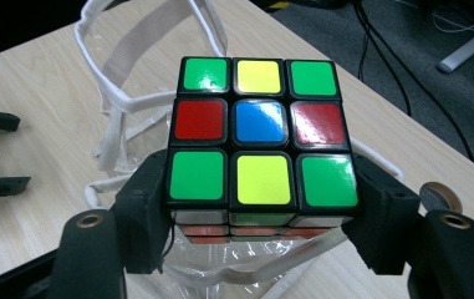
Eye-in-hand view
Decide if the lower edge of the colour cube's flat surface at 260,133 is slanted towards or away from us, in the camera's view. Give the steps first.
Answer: Normal (right, down, forward): x=0.04, y=-0.45, z=-0.89
Result: Towards us.
